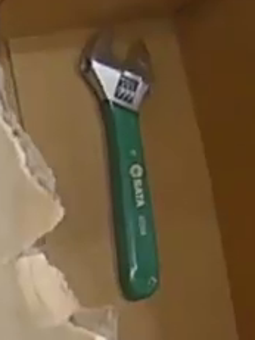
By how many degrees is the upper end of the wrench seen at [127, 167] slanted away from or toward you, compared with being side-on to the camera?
Away from me by 15 degrees
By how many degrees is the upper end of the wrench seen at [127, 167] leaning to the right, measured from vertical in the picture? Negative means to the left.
-6
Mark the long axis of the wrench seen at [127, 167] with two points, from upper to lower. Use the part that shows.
[111, 27] and [139, 300]
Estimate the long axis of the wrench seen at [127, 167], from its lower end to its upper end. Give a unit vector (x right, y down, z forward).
x=-0.15, y=-0.96, z=0.25
